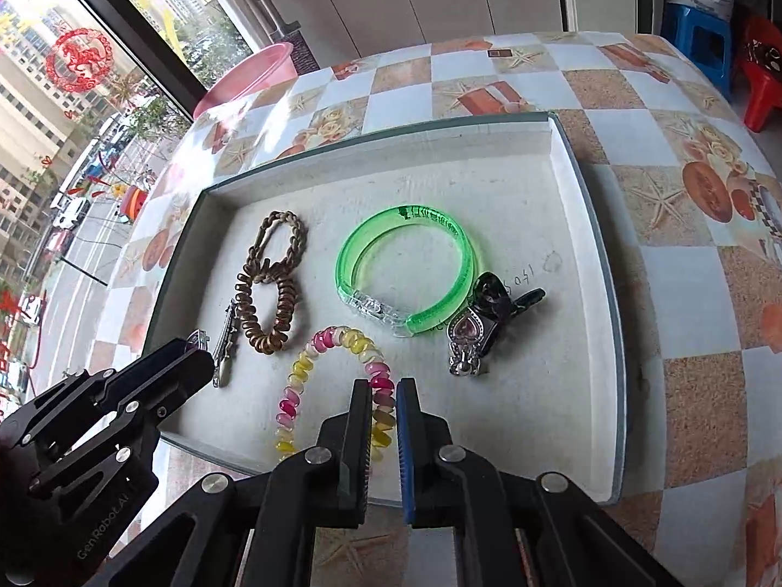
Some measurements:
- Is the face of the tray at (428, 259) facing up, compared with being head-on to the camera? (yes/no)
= yes
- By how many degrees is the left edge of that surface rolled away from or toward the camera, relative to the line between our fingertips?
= away by 20 degrees
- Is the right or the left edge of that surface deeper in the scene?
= left
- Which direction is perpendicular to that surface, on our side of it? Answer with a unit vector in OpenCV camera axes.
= [-0.31, -0.41, -0.86]
